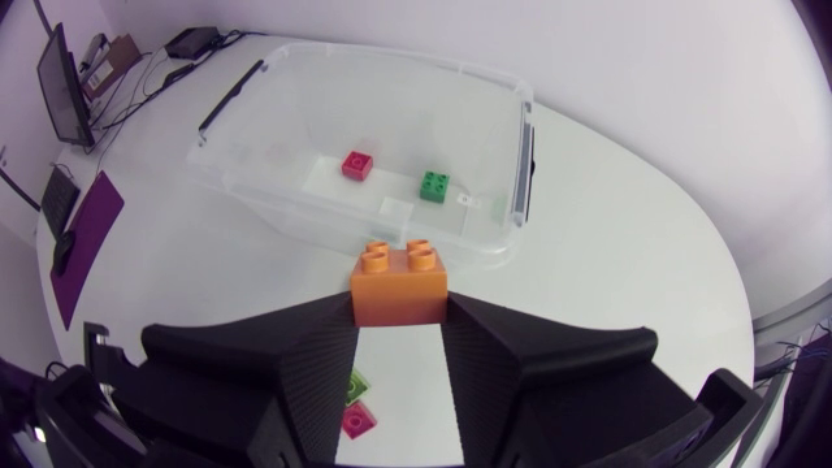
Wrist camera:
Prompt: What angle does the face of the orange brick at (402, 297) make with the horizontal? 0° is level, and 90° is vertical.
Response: 36°.

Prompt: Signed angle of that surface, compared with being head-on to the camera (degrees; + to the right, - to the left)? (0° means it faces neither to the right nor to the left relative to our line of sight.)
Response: 0

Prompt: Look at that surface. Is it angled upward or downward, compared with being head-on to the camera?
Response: Down.

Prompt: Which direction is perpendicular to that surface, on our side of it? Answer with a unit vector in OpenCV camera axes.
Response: x=0.05, y=0.21, z=-0.98

